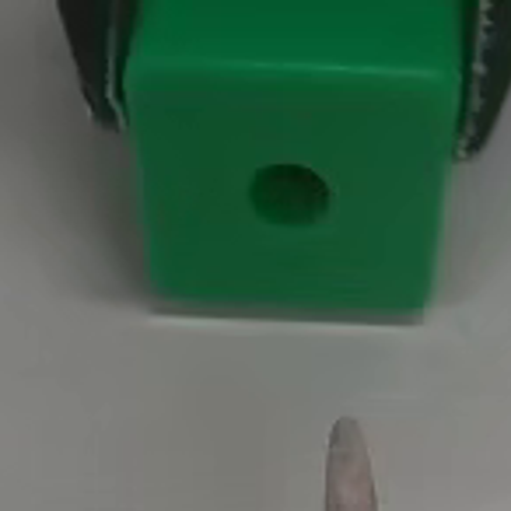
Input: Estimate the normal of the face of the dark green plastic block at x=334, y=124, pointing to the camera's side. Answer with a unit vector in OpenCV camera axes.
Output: [-0.09, 0.69, -0.72]
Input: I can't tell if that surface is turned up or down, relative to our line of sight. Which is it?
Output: Down
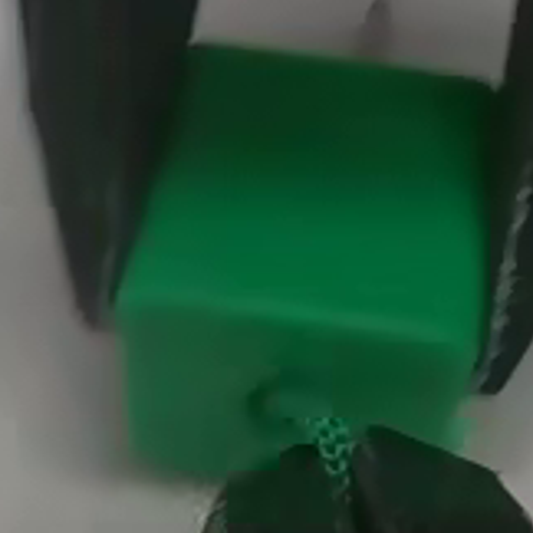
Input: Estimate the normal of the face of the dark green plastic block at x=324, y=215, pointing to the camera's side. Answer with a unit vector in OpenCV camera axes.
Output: [0.03, -0.64, -0.77]
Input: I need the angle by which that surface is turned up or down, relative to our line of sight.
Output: 42° up
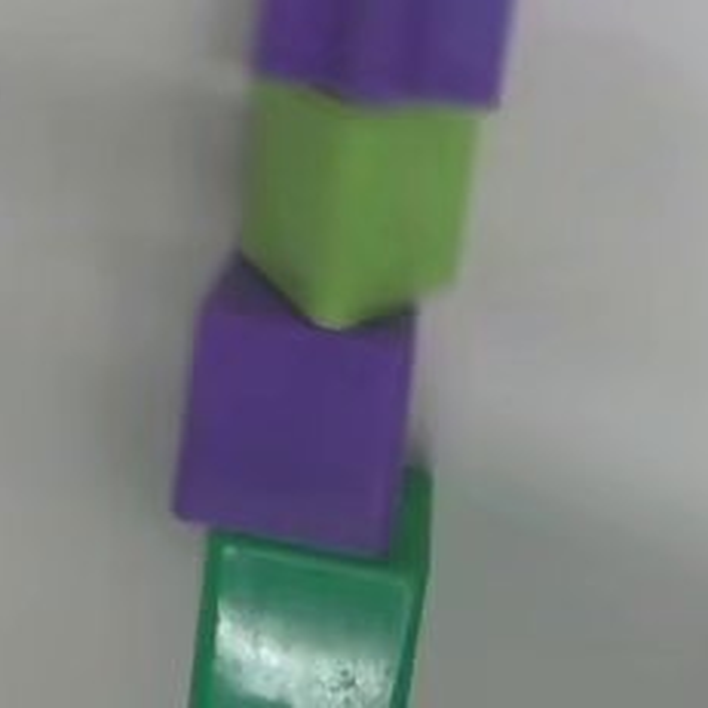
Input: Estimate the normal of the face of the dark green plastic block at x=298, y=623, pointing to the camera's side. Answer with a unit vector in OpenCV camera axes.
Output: [-0.08, 0.36, -0.93]
